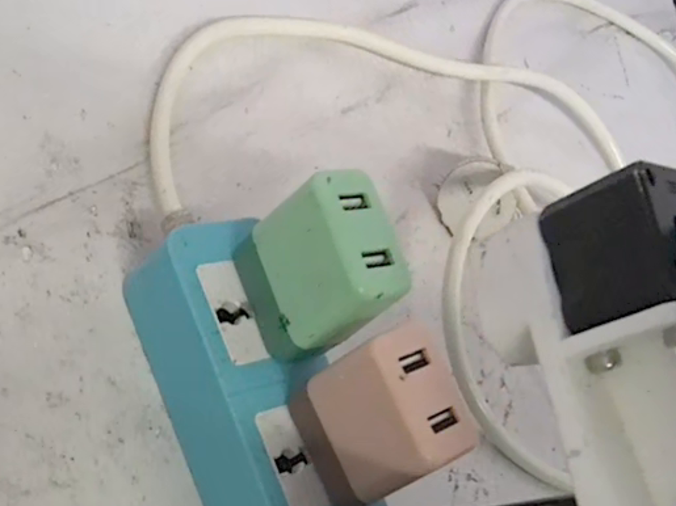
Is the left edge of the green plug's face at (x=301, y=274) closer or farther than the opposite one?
Farther

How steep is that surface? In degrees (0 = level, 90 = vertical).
88 degrees

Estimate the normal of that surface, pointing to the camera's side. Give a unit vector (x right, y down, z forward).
[-0.64, 0.09, -0.77]

